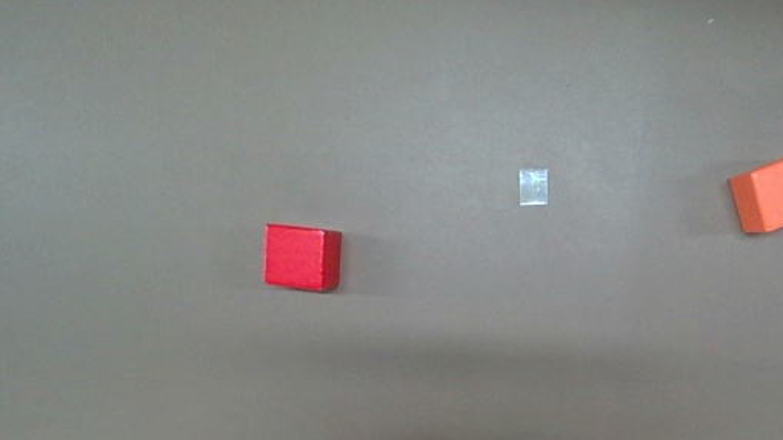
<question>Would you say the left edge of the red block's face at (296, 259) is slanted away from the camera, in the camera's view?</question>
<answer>Yes.</answer>
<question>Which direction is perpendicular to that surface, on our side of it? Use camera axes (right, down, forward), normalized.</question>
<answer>(-0.23, -0.05, -0.97)</answer>
